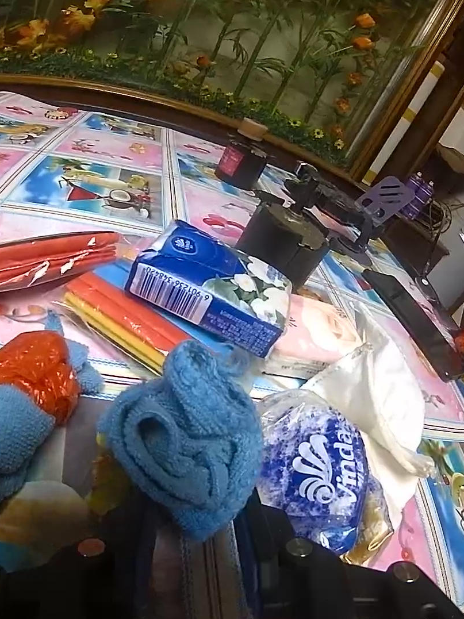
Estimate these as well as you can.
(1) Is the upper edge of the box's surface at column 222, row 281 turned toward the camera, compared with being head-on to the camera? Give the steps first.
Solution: Normal (right, down, forward): (0.40, -0.67, -0.62)
Result: no
